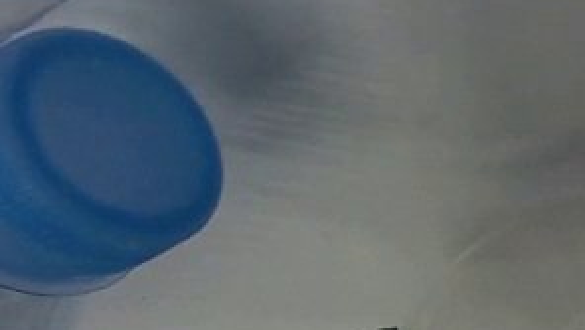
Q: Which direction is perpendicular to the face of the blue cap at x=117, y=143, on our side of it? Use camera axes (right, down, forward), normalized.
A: [0.60, -0.21, -0.77]
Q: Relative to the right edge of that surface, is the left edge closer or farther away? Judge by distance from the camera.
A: Closer
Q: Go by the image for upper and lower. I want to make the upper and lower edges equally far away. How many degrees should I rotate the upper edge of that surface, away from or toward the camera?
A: Turn it 15 degrees toward the camera
